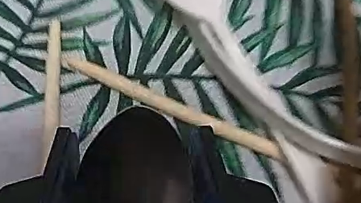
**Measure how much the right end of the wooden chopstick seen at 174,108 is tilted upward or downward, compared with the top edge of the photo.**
24 degrees downward

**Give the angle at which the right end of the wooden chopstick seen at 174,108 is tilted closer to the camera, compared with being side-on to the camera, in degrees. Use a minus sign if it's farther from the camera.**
-1

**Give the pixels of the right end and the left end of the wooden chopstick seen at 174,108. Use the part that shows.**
284,155 and 64,58

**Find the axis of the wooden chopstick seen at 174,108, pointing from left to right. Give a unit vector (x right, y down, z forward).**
(0.91, 0.40, 0.02)

